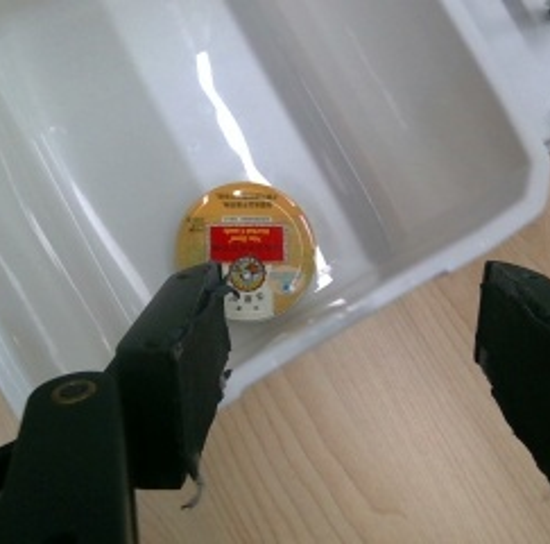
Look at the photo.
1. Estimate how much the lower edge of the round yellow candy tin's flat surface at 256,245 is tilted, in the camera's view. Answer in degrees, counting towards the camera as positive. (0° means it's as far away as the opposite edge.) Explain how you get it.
Normal (right, down, forward): (0.02, -0.07, -1.00)
Result: 7
